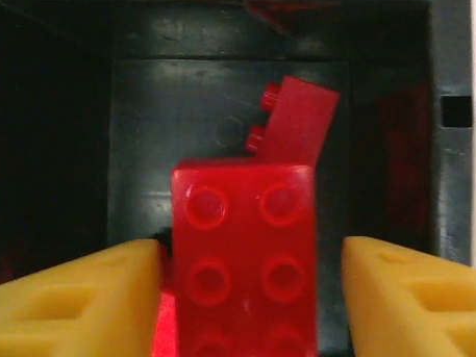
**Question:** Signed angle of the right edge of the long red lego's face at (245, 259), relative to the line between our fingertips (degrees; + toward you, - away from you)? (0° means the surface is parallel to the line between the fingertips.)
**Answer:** -2

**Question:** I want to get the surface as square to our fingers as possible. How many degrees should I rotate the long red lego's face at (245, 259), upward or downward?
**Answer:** turn it downward by 26 degrees

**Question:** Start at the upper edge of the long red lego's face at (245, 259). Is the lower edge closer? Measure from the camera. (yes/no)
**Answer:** no

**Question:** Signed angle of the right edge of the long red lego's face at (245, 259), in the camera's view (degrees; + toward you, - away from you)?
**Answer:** -2

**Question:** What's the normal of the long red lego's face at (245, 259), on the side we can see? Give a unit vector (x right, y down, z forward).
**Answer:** (0.01, 0.18, -0.98)

